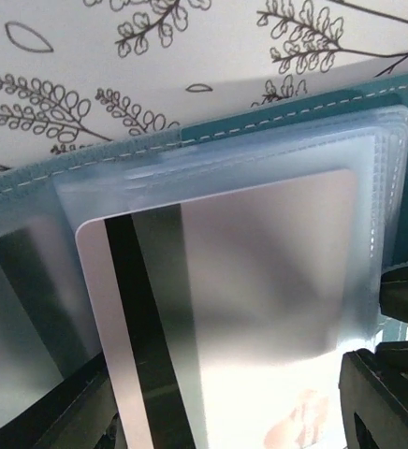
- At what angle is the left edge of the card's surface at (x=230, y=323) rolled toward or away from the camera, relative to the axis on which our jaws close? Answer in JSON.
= {"direction": "toward", "degrees": 23}
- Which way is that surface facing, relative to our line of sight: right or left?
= right
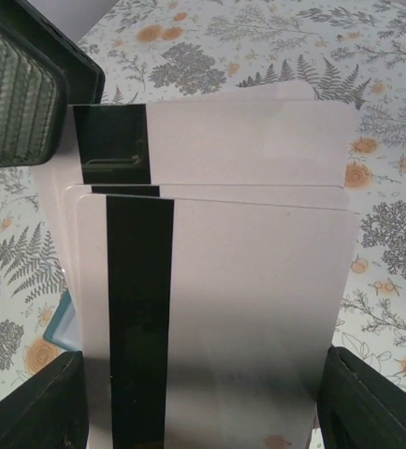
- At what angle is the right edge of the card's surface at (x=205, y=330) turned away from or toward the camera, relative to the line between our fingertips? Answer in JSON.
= {"direction": "away", "degrees": 2}
